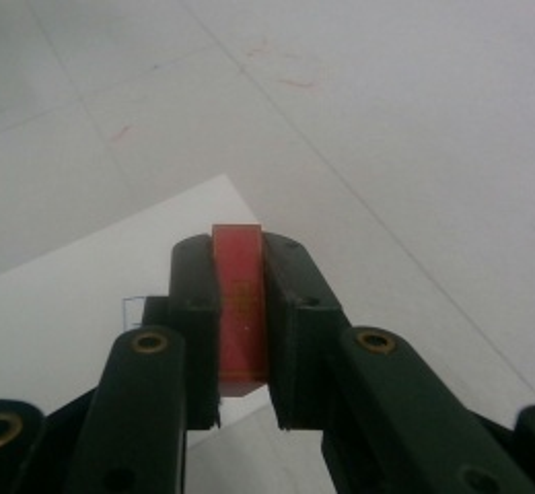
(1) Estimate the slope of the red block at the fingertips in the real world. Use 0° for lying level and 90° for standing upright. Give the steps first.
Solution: Ends: lower x=247, y=396; upper x=237, y=224
Axis, upper to lower (right, down, forward): x=0.08, y=0.88, z=-0.48
Up: x=0.04, y=-0.51, z=-0.86
Result: 2°.
